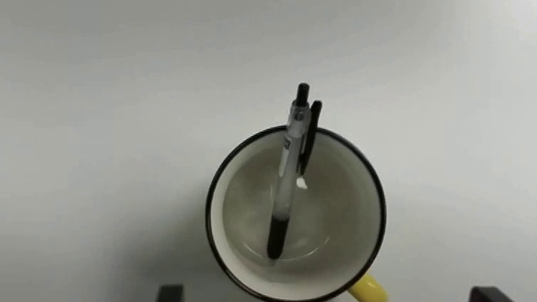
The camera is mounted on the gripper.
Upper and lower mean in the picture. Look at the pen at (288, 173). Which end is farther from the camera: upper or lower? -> the lower end
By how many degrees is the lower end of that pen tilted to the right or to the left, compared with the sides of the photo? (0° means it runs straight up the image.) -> to the left by 10 deg
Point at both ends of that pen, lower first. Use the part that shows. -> (273, 260) and (303, 83)
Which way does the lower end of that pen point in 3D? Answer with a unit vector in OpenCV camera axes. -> x=-0.09, y=0.74, z=0.66
